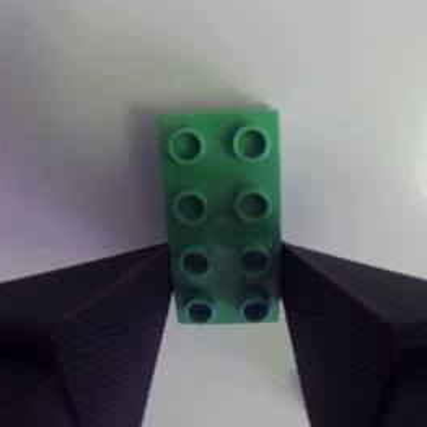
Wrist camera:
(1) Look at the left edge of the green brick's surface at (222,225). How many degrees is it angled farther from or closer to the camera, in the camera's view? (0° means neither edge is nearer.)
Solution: 0°
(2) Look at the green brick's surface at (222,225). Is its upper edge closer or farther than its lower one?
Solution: Closer
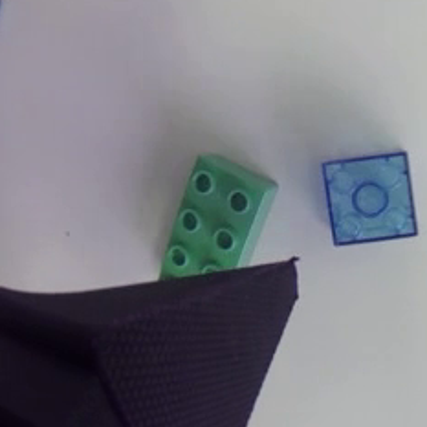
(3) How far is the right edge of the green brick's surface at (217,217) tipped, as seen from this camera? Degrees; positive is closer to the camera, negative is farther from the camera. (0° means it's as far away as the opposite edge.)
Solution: 21
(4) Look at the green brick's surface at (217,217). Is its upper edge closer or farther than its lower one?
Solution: Closer
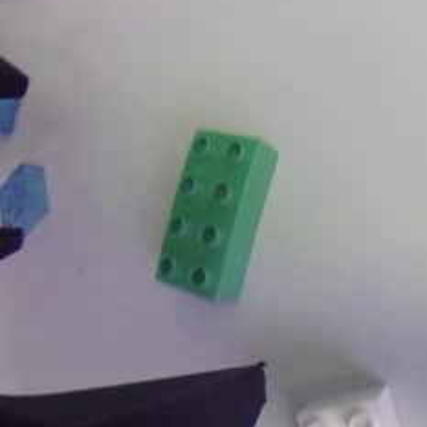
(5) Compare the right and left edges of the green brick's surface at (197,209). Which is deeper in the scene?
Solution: The left edge
